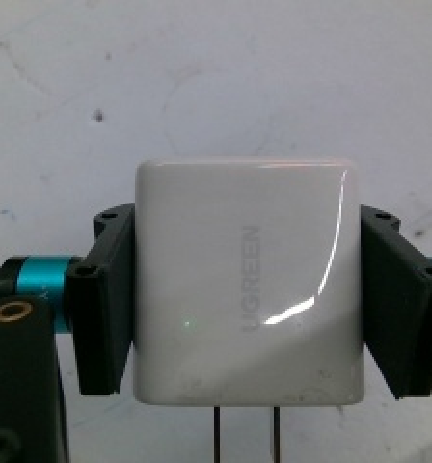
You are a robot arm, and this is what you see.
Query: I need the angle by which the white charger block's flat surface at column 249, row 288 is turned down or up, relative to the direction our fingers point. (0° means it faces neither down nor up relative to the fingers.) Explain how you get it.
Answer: Normal (right, down, forward): x=0.01, y=-0.08, z=-1.00
Fingers: x=-0.03, y=-0.30, z=0.95
Result: Up by 22°
